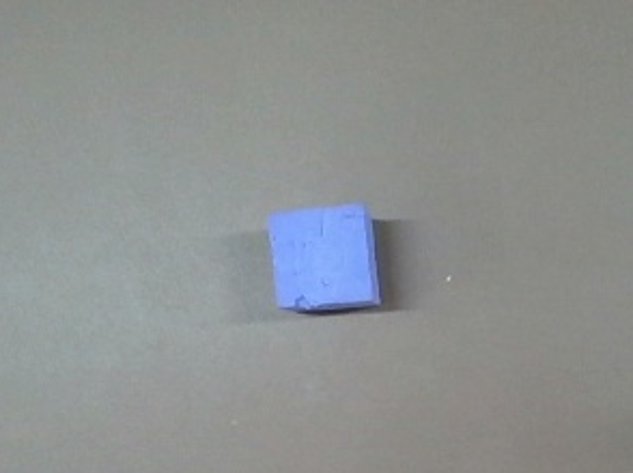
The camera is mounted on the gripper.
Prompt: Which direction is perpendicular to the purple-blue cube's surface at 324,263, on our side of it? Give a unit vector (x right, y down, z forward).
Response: (-0.17, -0.08, -0.98)

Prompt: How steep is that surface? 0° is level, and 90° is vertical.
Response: 2 degrees

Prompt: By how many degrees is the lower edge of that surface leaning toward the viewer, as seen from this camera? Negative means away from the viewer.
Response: 3

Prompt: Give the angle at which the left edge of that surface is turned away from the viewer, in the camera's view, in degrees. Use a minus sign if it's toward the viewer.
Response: 9

